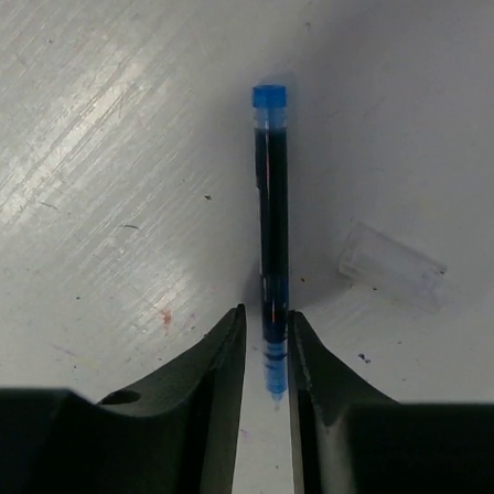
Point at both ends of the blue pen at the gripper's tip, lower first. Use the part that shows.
(277,401) and (270,85)
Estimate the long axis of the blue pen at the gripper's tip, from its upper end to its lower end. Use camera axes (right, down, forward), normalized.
x=0.05, y=0.91, z=0.41
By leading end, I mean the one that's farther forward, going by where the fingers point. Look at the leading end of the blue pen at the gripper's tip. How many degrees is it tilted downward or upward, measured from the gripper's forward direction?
67 degrees up
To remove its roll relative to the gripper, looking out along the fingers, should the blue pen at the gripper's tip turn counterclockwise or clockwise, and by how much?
turn it 1 degree CW
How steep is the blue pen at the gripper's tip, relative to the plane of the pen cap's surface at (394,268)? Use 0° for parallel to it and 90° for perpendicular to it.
2 degrees
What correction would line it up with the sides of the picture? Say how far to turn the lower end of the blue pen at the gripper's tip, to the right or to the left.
turn it 1 degree left
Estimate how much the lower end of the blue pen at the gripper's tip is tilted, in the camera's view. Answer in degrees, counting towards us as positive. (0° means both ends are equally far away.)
-28
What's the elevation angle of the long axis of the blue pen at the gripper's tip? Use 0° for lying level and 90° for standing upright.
2 degrees
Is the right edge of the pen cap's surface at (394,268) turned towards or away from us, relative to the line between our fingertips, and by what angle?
5 degrees away
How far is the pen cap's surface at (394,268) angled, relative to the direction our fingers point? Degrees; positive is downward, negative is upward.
-21
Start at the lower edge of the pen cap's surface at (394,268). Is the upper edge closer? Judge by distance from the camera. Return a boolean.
true
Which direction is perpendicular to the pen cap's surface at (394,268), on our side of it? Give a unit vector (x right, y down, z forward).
x=0.01, y=0.45, z=-0.89
